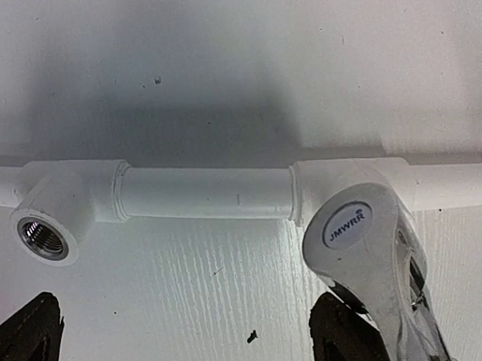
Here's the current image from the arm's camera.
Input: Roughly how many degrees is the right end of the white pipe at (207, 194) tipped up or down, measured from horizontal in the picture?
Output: down by 1°
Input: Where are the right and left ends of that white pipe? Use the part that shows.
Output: (294, 195) and (120, 191)
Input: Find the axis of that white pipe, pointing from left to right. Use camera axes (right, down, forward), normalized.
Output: (1.00, 0.02, 0.01)
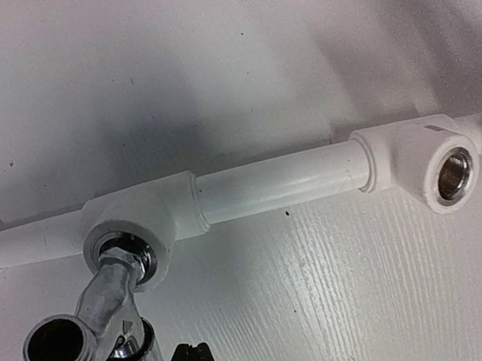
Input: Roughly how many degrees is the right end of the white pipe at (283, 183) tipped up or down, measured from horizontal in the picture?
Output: up by 14°
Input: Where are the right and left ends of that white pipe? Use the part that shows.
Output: (368, 162) and (199, 203)
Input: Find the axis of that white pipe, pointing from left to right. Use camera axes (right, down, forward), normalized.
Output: (0.97, -0.24, -0.01)
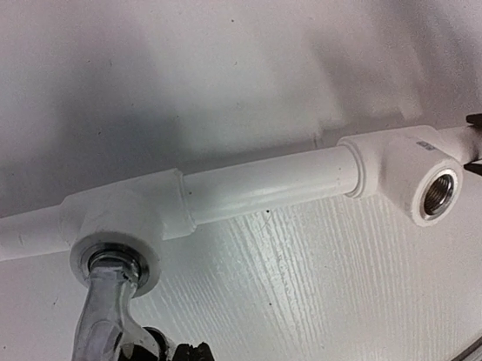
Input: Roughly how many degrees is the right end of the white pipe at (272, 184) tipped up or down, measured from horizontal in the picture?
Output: up by 13°
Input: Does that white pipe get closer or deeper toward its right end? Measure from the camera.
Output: deeper
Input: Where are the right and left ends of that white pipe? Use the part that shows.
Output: (356, 165) and (187, 203)
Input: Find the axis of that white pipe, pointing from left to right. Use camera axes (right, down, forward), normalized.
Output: (0.97, -0.22, 0.10)
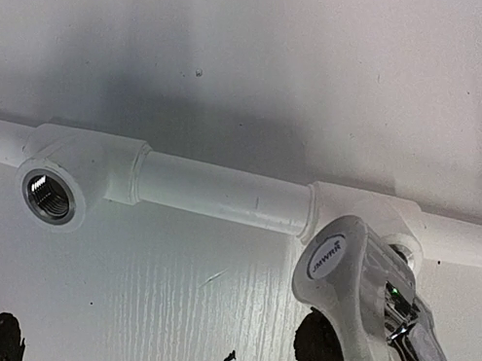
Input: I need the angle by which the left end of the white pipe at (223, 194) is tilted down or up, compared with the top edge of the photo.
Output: up by 12°
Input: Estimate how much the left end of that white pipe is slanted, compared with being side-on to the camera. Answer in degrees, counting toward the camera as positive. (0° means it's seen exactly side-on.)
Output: 1
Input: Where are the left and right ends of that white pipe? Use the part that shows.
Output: (138, 175) and (309, 212)
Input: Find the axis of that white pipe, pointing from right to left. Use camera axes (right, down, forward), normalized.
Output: (-0.98, -0.21, -0.05)
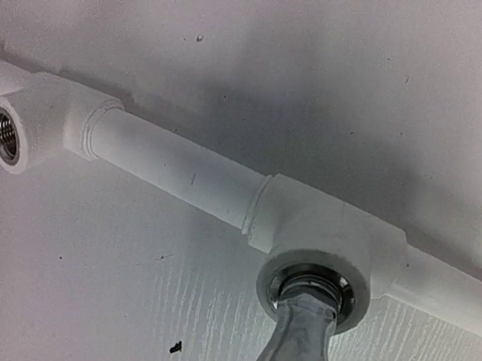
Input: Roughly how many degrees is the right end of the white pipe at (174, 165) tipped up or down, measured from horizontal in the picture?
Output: down by 27°
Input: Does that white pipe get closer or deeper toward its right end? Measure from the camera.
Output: closer
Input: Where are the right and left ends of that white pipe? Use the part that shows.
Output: (253, 205) and (95, 124)
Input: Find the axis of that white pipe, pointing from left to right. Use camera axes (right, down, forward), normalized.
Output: (0.88, 0.44, -0.19)
